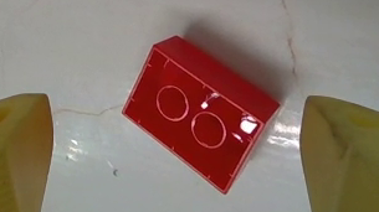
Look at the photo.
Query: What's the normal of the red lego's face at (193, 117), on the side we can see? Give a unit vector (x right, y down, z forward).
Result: (-0.43, 0.28, -0.86)
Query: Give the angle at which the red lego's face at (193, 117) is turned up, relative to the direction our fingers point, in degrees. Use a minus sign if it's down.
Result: 27
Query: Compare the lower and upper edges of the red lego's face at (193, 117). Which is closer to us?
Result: upper
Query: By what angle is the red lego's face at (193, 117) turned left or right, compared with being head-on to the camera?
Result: 26 degrees left
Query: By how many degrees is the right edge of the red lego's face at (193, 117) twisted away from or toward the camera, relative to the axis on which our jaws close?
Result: 27 degrees toward
